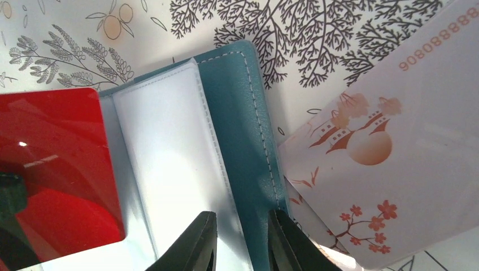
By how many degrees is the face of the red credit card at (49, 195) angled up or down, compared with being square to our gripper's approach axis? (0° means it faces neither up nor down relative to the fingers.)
4° down
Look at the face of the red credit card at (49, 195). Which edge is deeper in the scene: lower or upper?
lower
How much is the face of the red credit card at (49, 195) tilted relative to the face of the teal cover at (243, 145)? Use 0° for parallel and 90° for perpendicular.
53°
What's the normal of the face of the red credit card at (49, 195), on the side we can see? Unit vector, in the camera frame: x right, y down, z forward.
(0.50, 0.40, -0.77)
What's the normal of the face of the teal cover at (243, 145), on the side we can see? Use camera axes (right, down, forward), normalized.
(-0.35, 0.19, -0.92)
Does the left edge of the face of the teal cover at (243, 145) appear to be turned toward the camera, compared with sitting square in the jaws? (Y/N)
N
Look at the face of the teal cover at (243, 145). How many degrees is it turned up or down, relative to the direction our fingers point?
14° up
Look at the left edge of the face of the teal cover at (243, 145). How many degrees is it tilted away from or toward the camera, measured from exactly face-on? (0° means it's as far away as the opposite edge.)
20° away
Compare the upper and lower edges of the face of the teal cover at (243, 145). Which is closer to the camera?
upper
